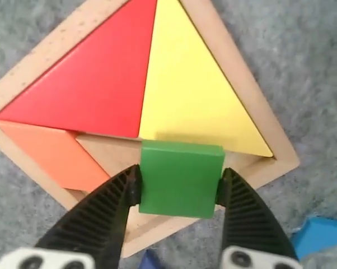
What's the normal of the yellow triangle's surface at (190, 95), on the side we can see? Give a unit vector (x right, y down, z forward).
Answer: x=0.04, y=0.41, z=-0.91
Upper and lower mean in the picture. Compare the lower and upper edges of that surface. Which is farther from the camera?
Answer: lower
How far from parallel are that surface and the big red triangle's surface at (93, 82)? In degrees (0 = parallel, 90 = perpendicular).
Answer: 1 degree
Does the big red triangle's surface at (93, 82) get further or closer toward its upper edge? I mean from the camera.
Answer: closer
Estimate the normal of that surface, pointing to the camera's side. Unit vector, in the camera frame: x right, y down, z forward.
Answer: x=0.06, y=0.40, z=-0.92
